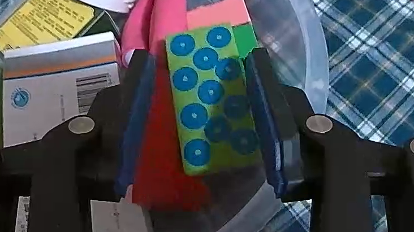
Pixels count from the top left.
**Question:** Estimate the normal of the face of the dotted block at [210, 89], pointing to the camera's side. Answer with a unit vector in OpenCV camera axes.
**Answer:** [-0.13, -0.29, -0.95]

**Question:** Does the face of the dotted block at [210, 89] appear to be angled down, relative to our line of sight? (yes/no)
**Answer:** no

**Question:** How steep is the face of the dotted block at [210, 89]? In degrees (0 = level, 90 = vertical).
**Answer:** 13 degrees

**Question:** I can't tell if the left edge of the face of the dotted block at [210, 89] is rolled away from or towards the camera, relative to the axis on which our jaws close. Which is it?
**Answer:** away from the camera

